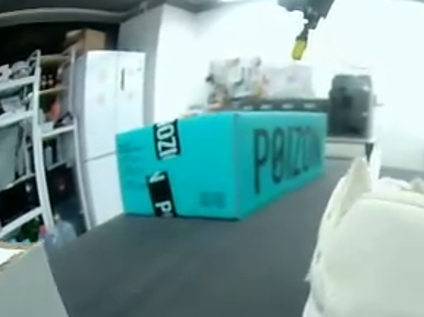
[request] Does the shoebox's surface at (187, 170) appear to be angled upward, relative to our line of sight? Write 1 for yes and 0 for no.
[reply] 0
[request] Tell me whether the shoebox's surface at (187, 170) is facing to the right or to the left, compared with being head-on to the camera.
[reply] Left
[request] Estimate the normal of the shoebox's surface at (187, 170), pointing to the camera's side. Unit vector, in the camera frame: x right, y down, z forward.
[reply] x=-0.59, y=0.15, z=-0.79
